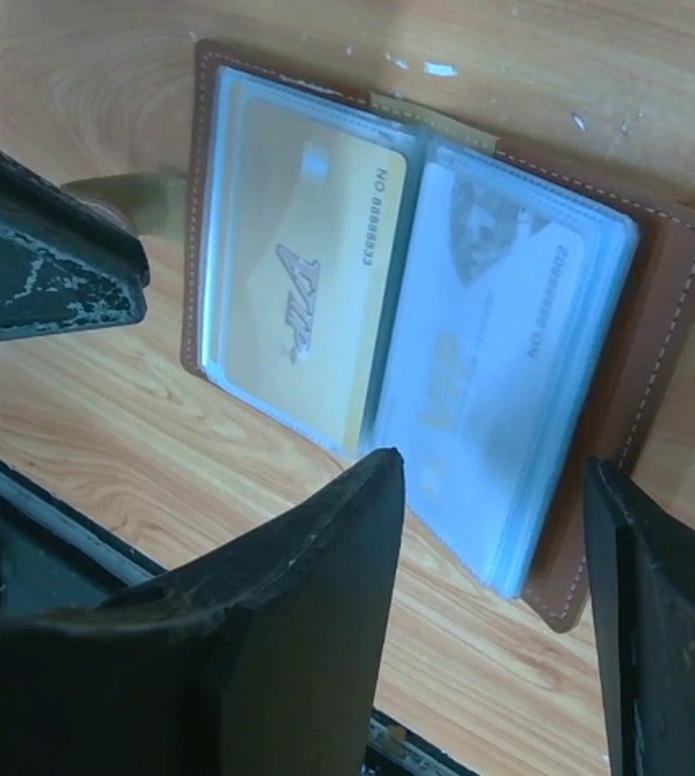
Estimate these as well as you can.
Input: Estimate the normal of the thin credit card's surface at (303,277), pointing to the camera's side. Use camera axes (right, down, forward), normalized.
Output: (-0.66, 0.25, -0.71)
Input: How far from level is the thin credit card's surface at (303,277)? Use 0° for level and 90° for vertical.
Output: 5°
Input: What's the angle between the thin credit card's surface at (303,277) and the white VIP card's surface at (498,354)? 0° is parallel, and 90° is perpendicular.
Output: 7°
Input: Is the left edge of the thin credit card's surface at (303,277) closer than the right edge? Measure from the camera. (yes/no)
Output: no
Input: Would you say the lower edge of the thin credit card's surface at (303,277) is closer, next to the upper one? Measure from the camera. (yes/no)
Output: no
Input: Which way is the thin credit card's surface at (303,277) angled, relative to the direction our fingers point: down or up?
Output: up
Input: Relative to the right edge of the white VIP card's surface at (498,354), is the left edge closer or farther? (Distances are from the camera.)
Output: farther
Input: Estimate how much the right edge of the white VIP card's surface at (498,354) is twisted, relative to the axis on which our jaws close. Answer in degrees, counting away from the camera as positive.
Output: -34
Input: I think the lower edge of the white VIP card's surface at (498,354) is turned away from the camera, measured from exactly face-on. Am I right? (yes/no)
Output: yes
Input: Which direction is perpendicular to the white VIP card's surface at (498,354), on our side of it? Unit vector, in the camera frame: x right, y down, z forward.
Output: (-0.74, 0.21, -0.63)
